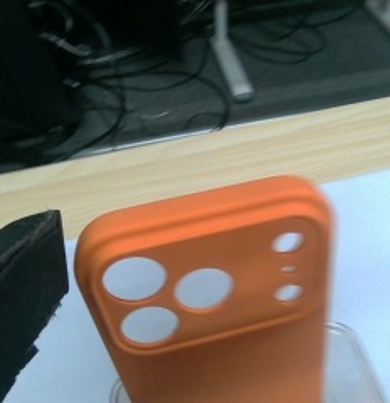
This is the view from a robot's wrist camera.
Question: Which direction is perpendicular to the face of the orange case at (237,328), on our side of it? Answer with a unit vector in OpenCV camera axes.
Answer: (0.15, 0.50, -0.86)

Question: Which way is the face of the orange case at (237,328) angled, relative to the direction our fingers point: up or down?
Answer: down

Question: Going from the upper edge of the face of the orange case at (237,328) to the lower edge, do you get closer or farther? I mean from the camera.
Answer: farther

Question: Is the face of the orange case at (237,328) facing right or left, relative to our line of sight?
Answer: right

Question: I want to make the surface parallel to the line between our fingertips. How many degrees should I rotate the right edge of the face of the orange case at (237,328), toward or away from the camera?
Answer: turn it toward the camera by 10 degrees

